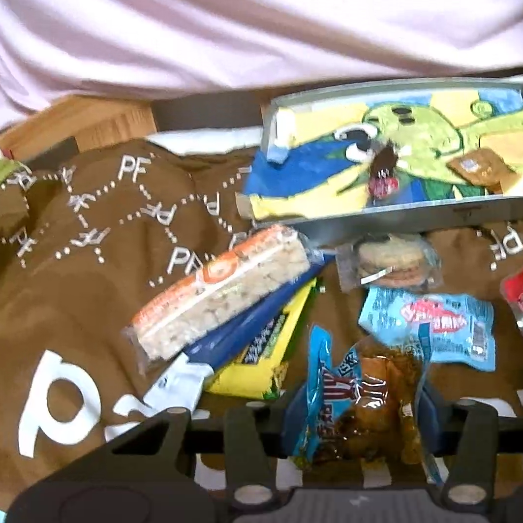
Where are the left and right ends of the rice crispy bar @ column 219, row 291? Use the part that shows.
column 140, row 347 and column 301, row 239
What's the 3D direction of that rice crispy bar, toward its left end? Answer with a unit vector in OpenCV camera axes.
(-0.83, 0.52, -0.21)
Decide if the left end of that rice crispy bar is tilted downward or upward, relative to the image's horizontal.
down
